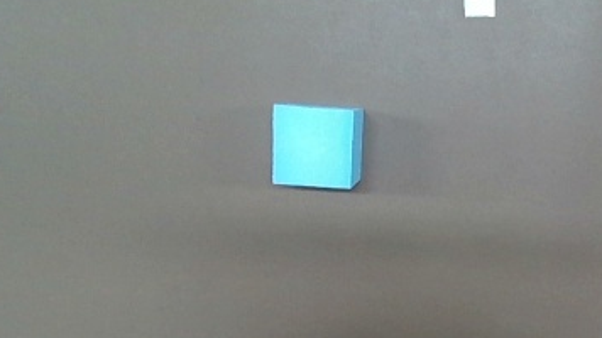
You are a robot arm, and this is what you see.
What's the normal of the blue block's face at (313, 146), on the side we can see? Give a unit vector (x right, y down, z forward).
x=-0.20, y=0.09, z=-0.97

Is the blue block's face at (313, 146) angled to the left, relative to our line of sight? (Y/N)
Y

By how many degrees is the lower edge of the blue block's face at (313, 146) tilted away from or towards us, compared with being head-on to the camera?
3 degrees away from us

